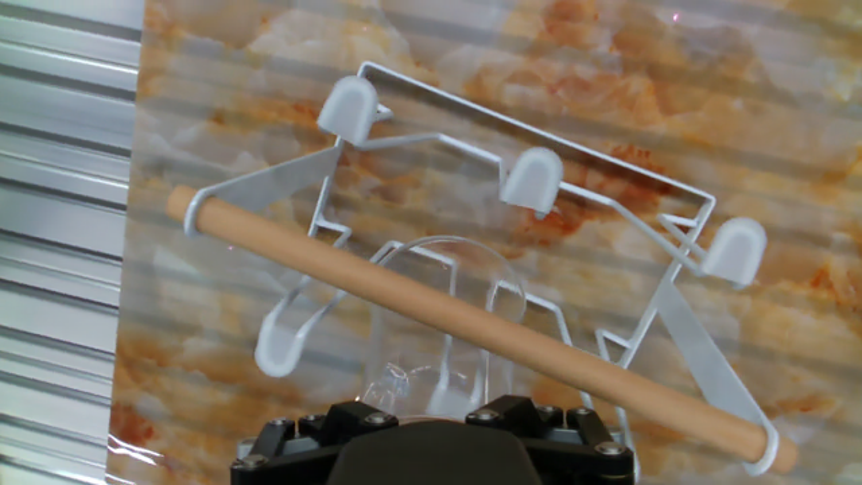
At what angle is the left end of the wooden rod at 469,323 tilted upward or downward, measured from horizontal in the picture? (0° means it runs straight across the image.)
23° up.

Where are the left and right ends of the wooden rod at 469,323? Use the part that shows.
199,211 and 765,447

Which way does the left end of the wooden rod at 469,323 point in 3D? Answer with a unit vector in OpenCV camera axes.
(-0.92, -0.38, 0.06)

